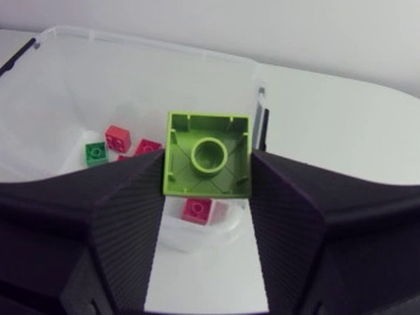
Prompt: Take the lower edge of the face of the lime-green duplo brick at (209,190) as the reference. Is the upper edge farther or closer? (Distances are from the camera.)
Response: Farther

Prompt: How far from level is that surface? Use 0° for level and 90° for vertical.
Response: 17 deg

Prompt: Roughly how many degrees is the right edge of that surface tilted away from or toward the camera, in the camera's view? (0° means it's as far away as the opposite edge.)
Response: Away from the camera by 3 deg

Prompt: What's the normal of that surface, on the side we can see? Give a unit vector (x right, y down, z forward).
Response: [0.06, -0.27, -0.96]

